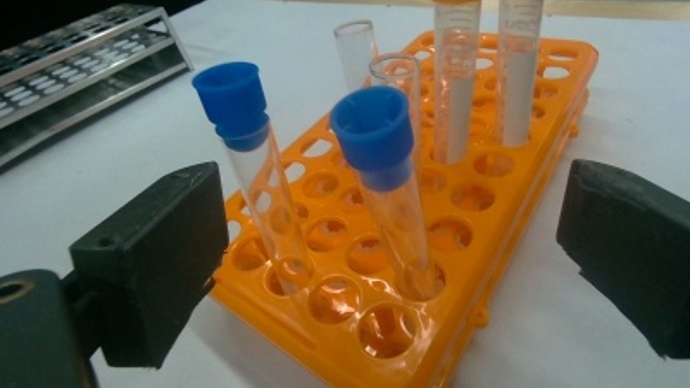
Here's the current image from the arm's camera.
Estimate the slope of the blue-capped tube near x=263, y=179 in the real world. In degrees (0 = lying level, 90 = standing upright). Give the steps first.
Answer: Ends: lower x=302, y=289; upper x=222, y=64
Axis, upper to lower (right, down, forward): (0.11, 0.70, 0.71)
Up: (-0.22, -0.70, -0.69)
Result: 84 deg
